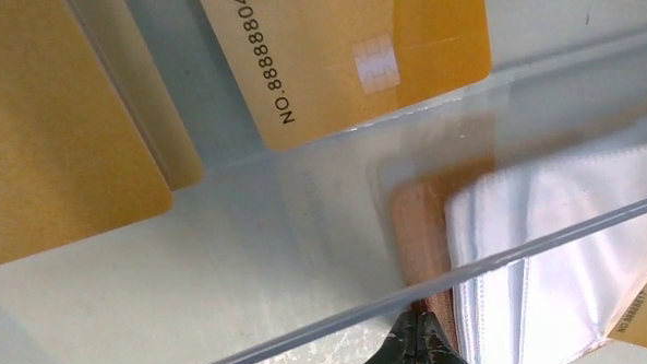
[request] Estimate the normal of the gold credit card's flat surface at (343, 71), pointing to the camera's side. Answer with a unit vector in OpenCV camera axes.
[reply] [0.19, 0.40, -0.90]
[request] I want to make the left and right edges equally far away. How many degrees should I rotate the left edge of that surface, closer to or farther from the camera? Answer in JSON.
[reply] {"turn": "farther", "degrees": 13}
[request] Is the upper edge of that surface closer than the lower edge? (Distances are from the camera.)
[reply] yes
